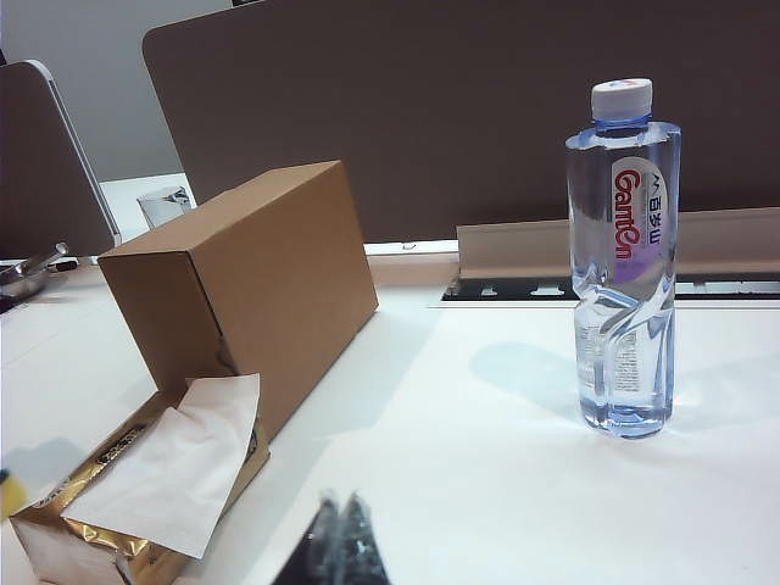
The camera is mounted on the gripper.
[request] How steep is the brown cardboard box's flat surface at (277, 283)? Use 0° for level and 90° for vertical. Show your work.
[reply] Normal (right, down, forward): [0.90, 0.00, -0.43]
Up: [-0.20, -0.89, -0.41]
Result: 90 deg
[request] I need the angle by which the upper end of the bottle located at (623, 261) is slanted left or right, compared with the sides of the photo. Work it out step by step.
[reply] Ends: upper (622, 79); lower (626, 437)
Result: left by 1 deg
